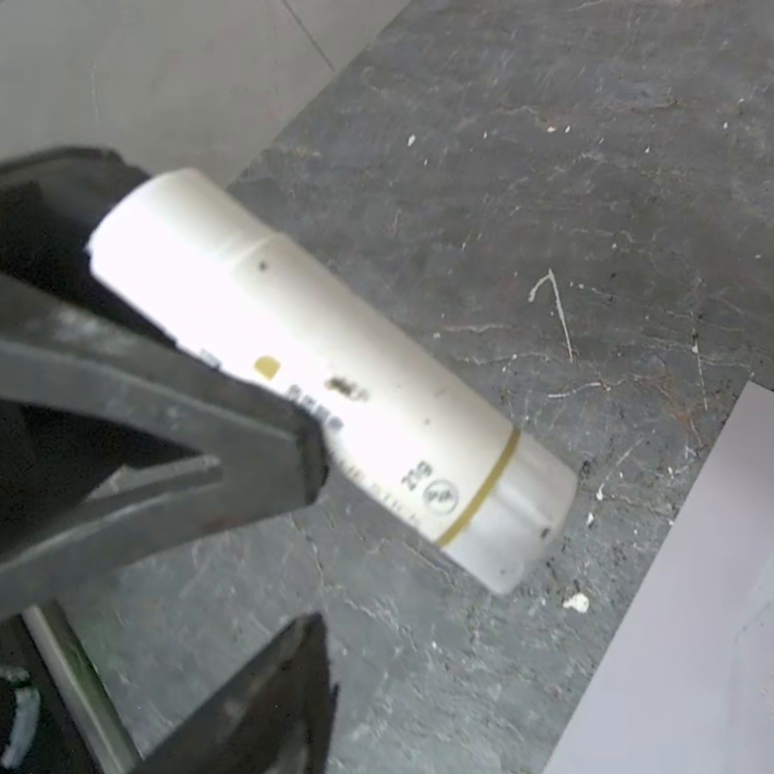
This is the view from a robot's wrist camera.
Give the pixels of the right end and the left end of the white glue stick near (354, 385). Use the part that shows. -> (550, 552) and (128, 193)
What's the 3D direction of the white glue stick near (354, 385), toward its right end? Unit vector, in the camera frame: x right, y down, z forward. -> (0.76, 0.65, 0.02)
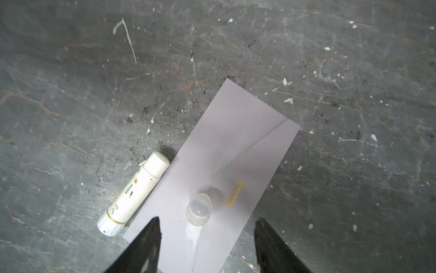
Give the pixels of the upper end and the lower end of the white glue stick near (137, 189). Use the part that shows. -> (163, 155) and (103, 233)
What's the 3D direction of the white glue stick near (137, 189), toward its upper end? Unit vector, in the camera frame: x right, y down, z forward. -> (0.60, -0.78, 0.16)
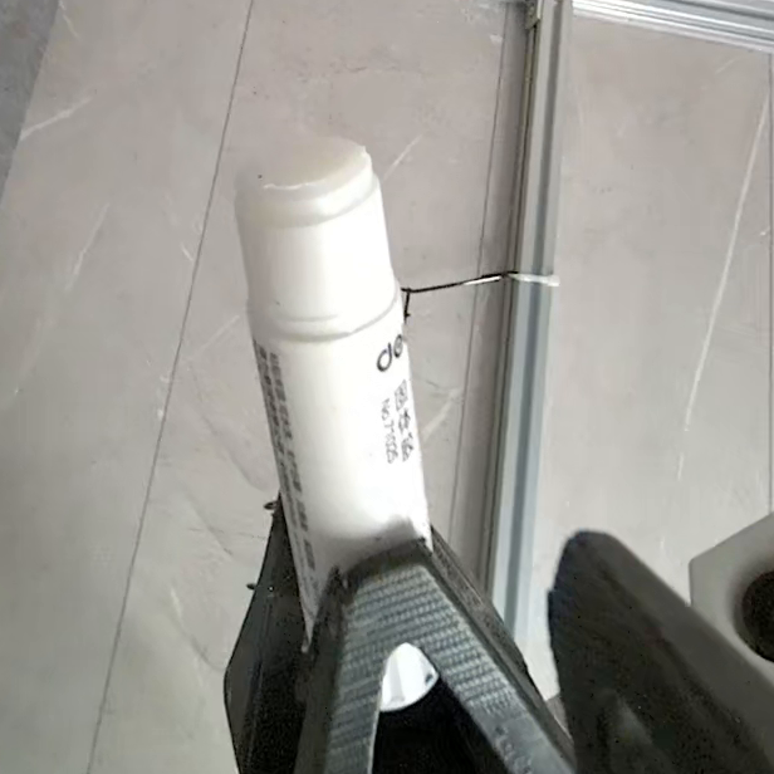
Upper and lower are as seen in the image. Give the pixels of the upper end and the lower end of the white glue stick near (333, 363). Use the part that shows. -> (301, 141) and (370, 619)
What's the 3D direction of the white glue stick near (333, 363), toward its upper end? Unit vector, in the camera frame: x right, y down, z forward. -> (-0.09, -0.82, -0.56)
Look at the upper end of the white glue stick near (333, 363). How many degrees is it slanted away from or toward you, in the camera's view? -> 35 degrees toward me
